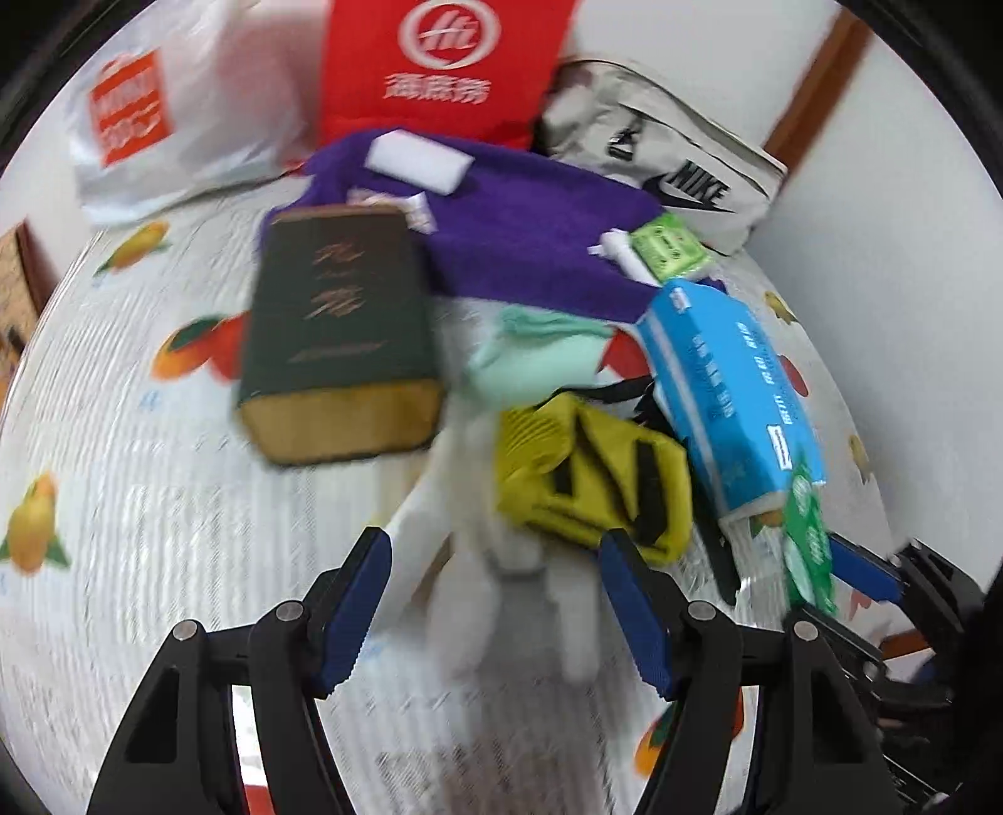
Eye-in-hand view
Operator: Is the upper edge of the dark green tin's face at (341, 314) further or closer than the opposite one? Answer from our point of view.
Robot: further
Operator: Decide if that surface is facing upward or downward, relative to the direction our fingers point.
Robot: upward
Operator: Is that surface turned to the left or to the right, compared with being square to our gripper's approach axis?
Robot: to the right
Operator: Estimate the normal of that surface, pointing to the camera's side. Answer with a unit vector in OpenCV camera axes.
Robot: x=0.27, y=-0.51, z=-0.82
